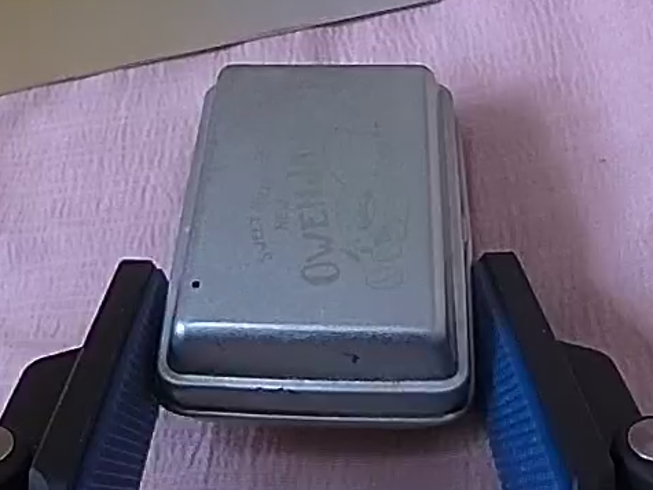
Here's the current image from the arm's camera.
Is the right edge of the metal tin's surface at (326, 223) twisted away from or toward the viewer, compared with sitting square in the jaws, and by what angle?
Toward by 6°
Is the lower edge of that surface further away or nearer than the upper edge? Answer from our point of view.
Nearer
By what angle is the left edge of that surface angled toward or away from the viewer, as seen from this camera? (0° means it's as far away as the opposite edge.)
Away by 6°
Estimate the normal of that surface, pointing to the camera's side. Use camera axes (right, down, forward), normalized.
[-0.09, -0.51, -0.85]
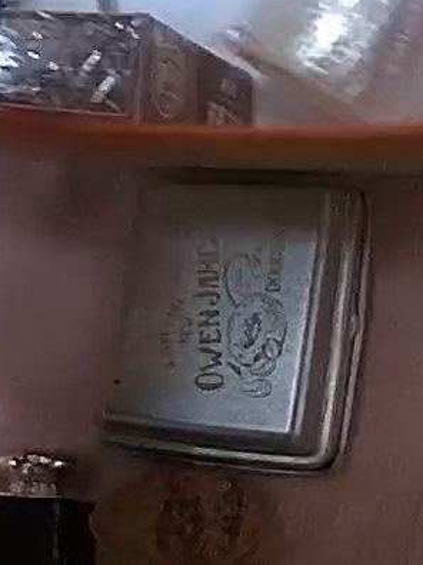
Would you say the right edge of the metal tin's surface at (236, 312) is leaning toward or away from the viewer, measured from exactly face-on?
Toward
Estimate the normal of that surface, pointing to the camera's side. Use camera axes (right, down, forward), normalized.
[-0.29, -0.22, -0.93]
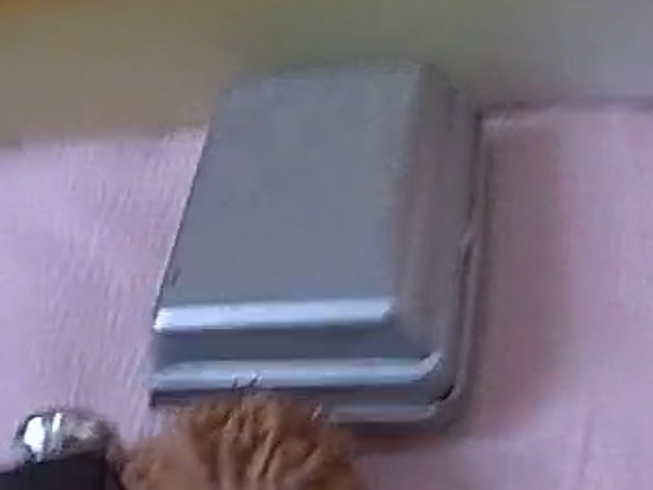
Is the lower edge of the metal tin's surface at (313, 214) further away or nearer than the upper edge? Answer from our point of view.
Nearer
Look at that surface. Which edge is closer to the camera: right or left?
Right
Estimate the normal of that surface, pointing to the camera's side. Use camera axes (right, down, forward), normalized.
[-0.23, -0.65, -0.72]
